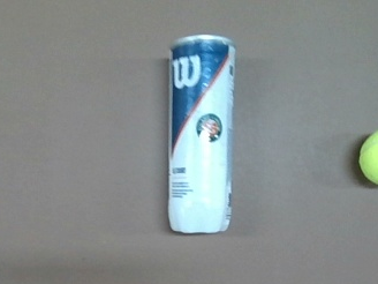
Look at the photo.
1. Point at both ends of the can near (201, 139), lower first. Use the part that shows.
(198, 233) and (204, 35)
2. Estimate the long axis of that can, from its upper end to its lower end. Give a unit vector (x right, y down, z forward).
(-0.01, 0.99, -0.10)
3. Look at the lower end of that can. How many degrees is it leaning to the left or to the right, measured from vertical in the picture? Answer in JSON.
{"direction": "left", "degrees": 2}
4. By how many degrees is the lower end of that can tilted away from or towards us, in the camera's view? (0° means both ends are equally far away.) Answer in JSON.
{"direction": "towards", "degrees": 6}
